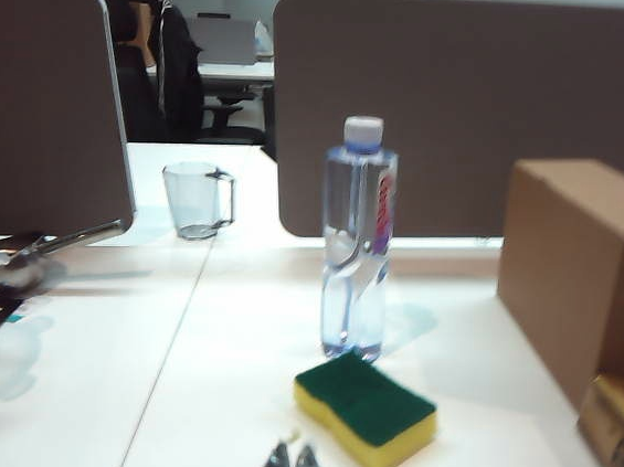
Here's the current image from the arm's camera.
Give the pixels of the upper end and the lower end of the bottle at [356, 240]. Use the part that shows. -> [362, 116] and [351, 360]
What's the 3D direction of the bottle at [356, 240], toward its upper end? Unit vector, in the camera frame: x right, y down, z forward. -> (0.01, -0.93, -0.36)
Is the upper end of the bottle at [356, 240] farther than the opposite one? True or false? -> false
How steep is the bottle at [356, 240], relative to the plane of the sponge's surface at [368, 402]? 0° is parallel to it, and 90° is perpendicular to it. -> 90°
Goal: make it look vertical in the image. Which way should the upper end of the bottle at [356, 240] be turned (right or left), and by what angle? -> turn it left by 3°
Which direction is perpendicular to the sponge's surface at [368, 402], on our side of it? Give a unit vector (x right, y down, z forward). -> (0.00, -0.93, -0.36)
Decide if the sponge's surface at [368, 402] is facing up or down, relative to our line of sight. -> up
